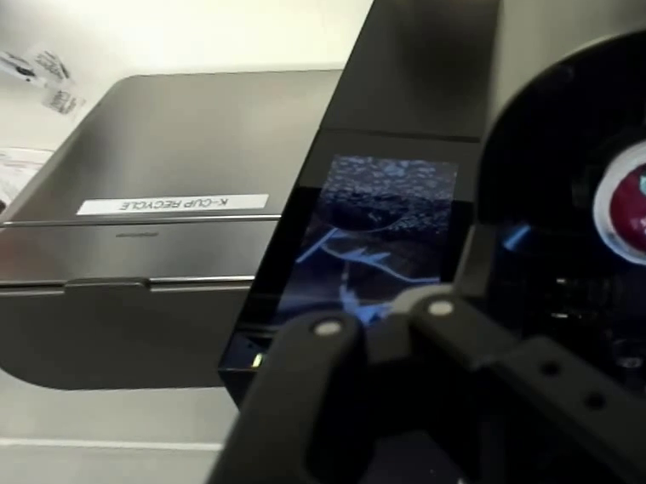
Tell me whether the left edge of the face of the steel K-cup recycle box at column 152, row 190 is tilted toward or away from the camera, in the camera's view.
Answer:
Away.
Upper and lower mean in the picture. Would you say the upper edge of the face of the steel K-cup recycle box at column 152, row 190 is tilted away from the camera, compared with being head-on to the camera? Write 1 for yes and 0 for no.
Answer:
1
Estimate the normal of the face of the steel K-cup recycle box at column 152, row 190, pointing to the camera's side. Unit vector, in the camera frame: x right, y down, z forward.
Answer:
(-0.29, -0.66, -0.70)
